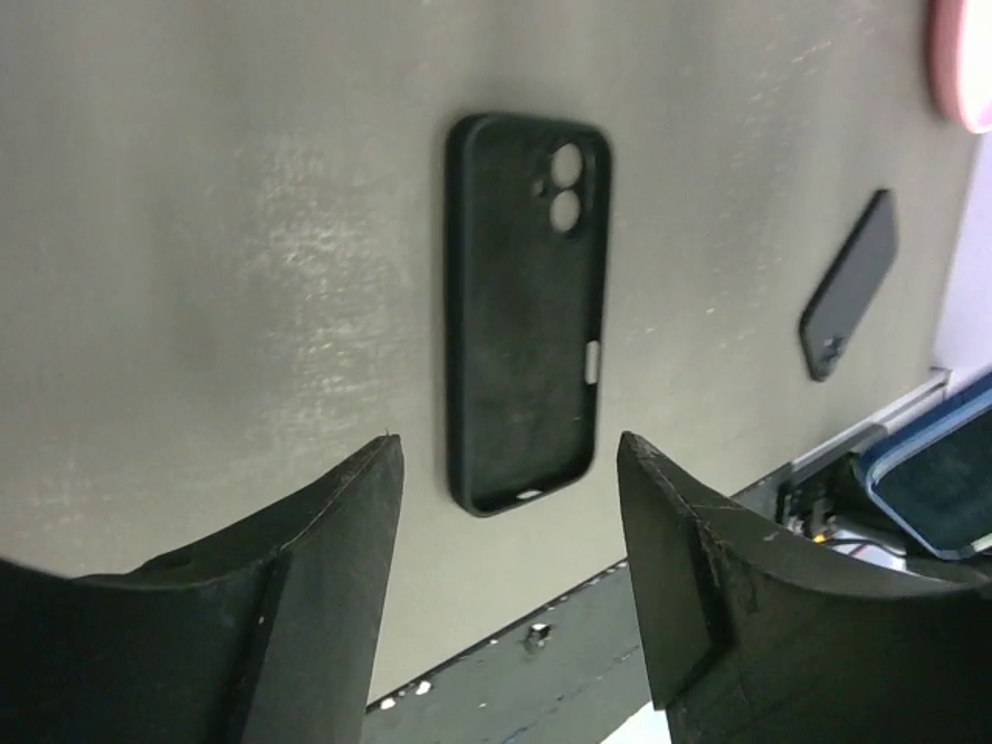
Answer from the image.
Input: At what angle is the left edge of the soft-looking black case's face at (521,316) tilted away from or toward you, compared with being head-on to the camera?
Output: 44° toward me
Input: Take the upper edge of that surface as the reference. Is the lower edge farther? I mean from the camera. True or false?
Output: True
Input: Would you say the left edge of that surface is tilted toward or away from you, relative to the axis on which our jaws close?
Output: Toward me
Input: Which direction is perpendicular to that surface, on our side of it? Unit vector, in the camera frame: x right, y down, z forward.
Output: (0.65, 0.21, -0.73)
